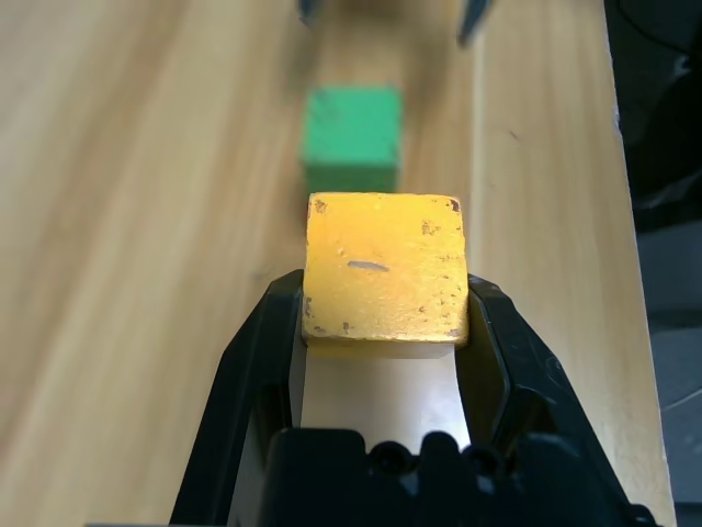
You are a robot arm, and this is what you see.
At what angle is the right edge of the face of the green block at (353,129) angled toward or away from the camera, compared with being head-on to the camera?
3° toward.
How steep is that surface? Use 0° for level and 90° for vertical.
1°.
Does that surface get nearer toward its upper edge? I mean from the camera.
No.
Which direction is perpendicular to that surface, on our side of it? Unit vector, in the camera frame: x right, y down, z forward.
[-0.05, -0.39, -0.92]
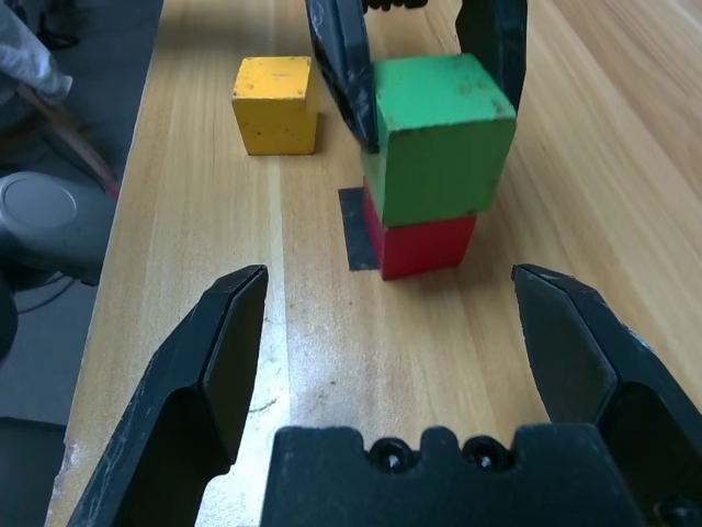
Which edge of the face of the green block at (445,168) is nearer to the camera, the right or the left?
Left.
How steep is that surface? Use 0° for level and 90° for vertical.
86°.
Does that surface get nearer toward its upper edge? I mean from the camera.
Yes.
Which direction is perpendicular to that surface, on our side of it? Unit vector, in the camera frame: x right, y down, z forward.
[0.12, 0.79, -0.60]
